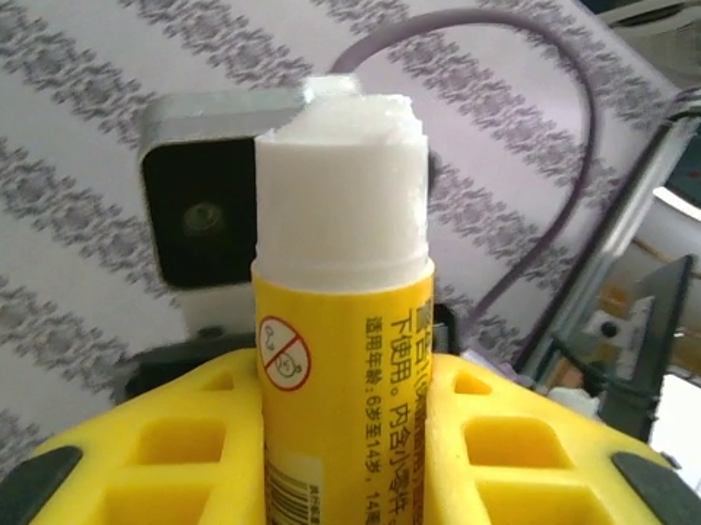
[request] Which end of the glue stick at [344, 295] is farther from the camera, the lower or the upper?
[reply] lower
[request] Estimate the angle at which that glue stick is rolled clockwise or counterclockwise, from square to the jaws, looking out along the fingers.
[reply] counterclockwise by 3°
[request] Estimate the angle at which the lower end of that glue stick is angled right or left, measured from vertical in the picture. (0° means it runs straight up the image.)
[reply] right by 3°
